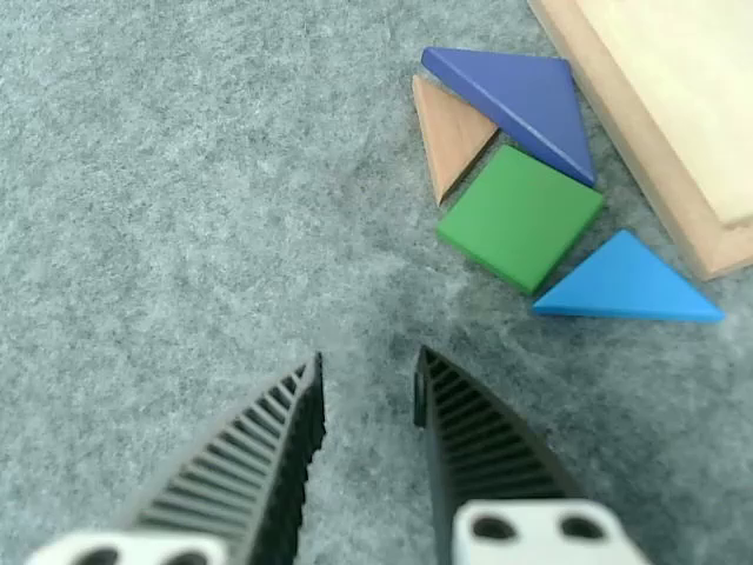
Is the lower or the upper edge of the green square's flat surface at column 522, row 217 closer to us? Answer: The lower edge.
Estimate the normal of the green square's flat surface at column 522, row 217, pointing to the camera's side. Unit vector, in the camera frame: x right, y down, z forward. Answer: [-0.17, -0.25, -0.95]
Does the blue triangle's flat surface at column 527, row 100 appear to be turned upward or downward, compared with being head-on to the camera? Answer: Upward.
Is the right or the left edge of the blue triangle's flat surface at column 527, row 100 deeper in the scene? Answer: The right edge.
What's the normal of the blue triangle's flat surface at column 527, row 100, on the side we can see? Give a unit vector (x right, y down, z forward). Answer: [0.09, -0.34, -0.94]
